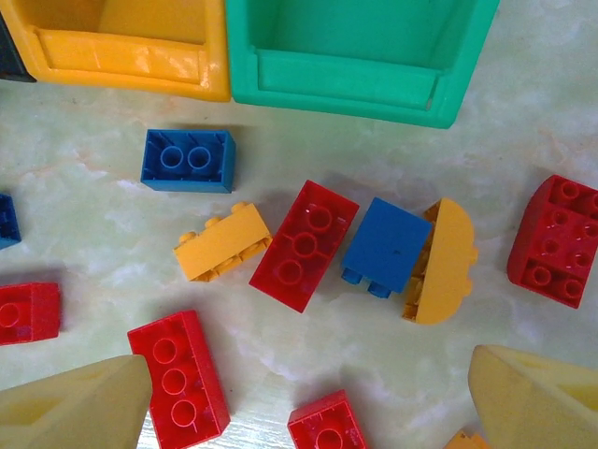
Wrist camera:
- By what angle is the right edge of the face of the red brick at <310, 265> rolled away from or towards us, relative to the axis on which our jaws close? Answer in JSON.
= {"direction": "away", "degrees": 1}
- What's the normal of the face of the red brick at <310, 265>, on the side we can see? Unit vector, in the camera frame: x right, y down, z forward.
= x=0.00, y=-0.21, z=-0.98
